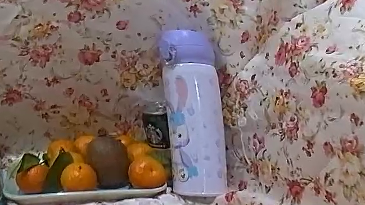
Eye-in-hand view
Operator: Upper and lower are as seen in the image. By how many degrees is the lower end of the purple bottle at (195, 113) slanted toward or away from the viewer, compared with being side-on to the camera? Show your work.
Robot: Ends: lower (198, 198); upper (186, 29)
Axis, upper to lower (right, down, forward): x=0.02, y=0.99, z=-0.11
Result: Toward by 5 degrees
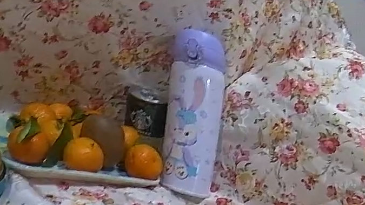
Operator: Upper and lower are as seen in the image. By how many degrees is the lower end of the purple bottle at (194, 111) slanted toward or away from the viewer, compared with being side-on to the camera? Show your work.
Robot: Ends: lower (182, 193); upper (199, 30)
Axis, upper to lower (right, down, forward): x=-0.17, y=0.98, z=-0.08
Result: Toward by 4 degrees
